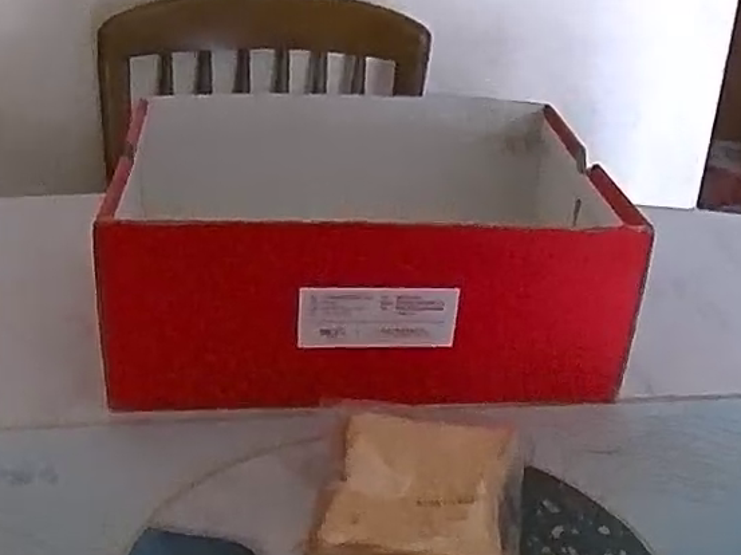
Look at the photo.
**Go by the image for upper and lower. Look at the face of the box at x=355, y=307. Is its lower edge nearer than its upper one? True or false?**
false

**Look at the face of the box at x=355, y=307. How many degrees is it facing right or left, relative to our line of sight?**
5° right

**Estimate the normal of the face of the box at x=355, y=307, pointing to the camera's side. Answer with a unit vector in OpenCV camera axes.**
x=0.09, y=0.50, z=-0.86

